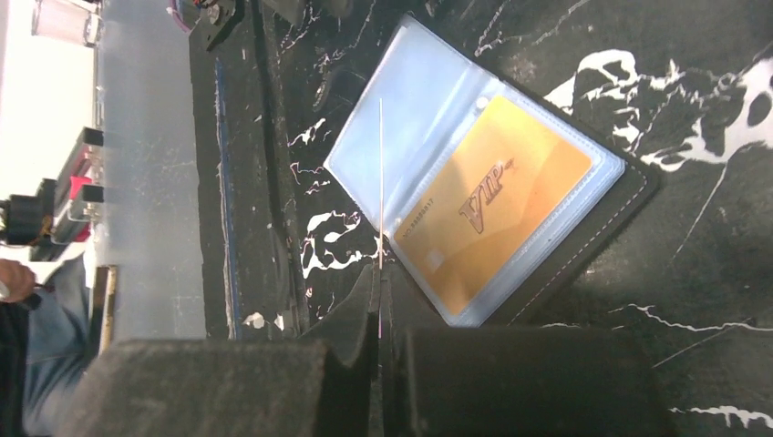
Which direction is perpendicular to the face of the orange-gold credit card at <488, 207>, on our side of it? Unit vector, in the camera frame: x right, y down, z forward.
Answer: (-0.68, -0.12, -0.73)
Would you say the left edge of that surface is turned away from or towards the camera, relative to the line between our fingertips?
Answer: away from the camera
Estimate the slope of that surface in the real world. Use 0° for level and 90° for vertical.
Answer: 2°
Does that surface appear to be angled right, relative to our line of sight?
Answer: no
